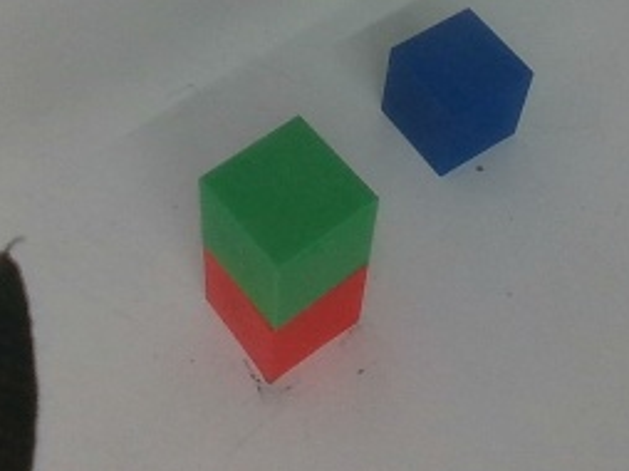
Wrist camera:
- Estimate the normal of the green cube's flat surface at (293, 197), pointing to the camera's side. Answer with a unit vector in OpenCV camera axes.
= [0.03, -0.47, -0.88]
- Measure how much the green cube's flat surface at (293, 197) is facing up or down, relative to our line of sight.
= 30 deg up
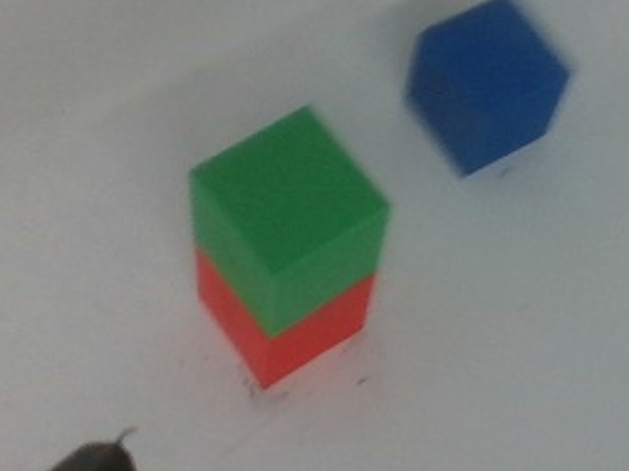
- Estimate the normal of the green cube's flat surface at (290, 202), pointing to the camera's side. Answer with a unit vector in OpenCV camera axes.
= [0.04, -0.42, -0.90]
